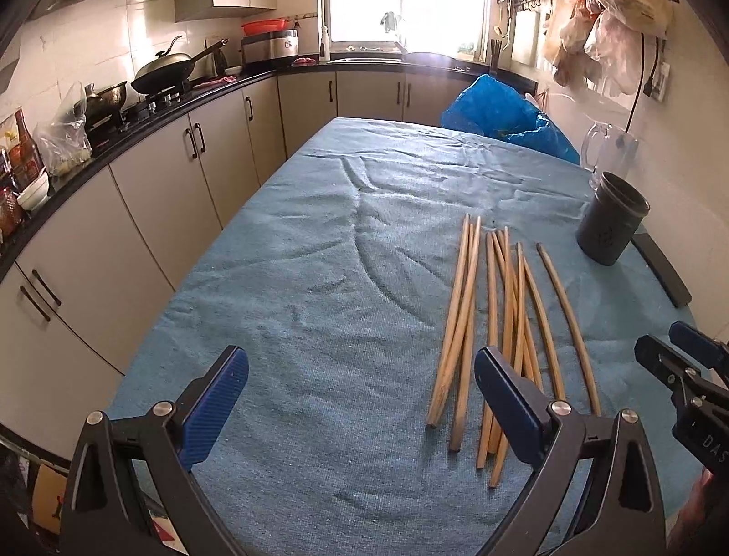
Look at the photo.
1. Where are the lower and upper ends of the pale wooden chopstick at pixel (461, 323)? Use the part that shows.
(431, 426) and (480, 216)
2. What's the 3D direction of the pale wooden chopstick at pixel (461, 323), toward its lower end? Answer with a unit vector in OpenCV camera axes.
(-0.40, 0.65, -0.64)
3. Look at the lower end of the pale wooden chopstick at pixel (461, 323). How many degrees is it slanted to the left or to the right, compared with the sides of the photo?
13 degrees left
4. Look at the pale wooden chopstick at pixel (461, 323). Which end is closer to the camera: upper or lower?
Lower
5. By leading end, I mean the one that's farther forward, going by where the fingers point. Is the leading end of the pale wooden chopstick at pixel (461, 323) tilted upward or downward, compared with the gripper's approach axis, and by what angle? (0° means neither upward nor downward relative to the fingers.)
29 degrees up
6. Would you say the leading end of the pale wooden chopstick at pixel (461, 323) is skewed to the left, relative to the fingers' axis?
No
